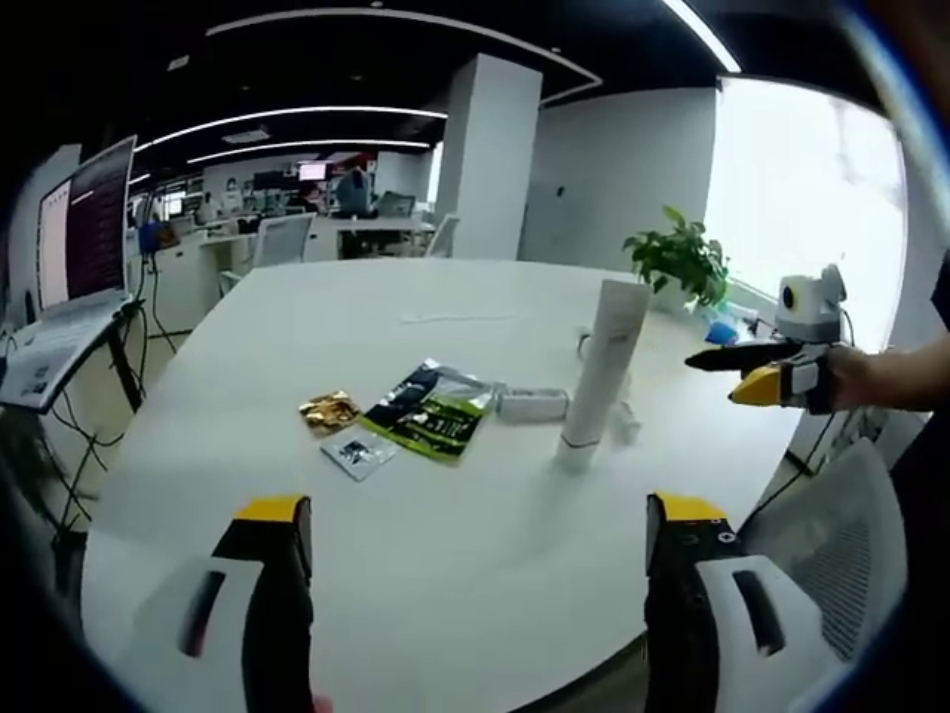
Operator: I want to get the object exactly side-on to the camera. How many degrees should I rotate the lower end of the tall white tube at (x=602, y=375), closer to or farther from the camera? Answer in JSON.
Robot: {"turn": "closer", "degrees": 28}
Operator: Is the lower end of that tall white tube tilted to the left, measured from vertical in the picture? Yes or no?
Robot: Yes.
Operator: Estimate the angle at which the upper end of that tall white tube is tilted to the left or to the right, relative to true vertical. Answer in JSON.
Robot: {"direction": "none", "degrees": 0}
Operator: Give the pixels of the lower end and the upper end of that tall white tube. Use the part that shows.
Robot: (x=566, y=468) and (x=631, y=280)
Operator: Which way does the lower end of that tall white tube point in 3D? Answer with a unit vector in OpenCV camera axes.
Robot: x=-0.12, y=0.88, z=0.46
